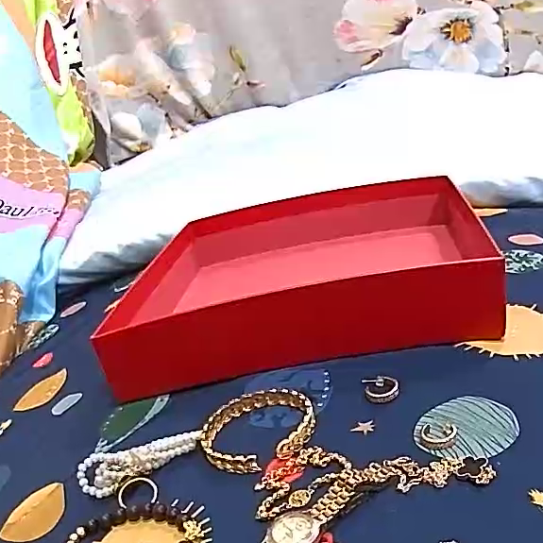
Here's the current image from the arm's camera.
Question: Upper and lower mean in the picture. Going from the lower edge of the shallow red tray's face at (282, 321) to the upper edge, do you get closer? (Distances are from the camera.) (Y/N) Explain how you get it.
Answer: Normal (right, down, forward): x=-0.11, y=0.38, z=-0.92
Result: Y

